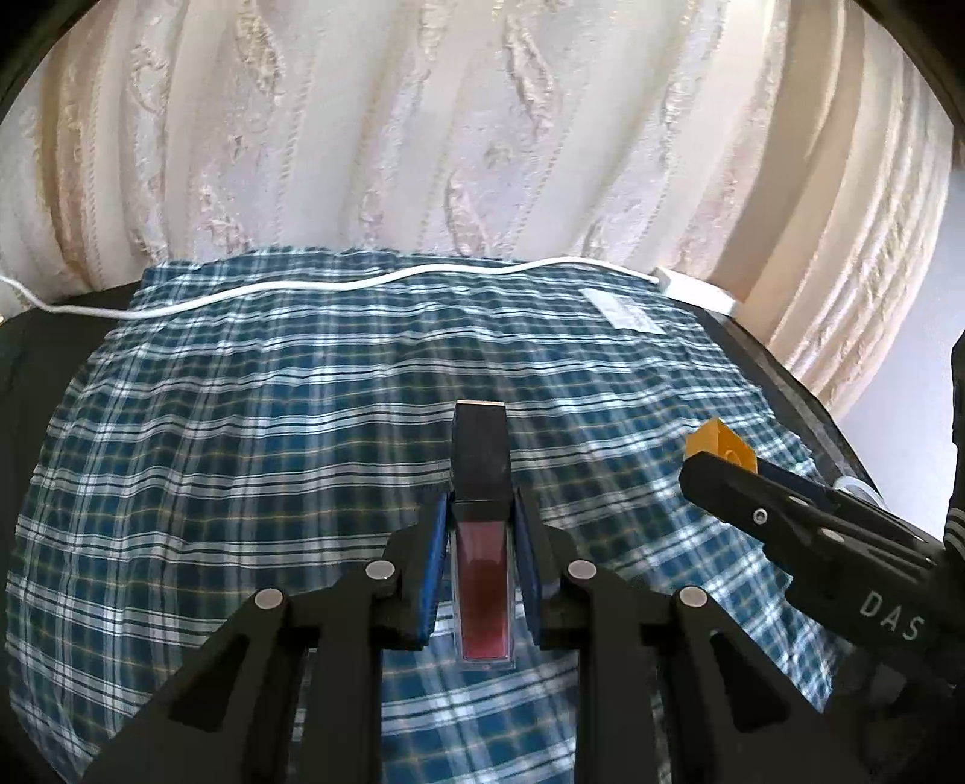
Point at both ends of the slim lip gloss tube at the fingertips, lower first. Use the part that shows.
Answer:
479,668 and 482,401
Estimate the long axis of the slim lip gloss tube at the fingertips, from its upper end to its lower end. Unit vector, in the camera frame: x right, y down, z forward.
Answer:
(0.00, 0.79, -0.61)
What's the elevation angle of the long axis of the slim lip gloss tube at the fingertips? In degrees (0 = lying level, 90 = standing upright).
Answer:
10°.
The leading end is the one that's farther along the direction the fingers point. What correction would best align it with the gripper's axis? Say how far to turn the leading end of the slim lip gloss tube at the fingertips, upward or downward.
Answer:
Turn it 39° down.
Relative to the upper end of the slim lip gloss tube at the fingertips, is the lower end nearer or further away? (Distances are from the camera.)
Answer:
Nearer.
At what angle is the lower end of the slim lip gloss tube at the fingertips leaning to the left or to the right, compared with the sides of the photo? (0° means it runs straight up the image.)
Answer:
1° left.
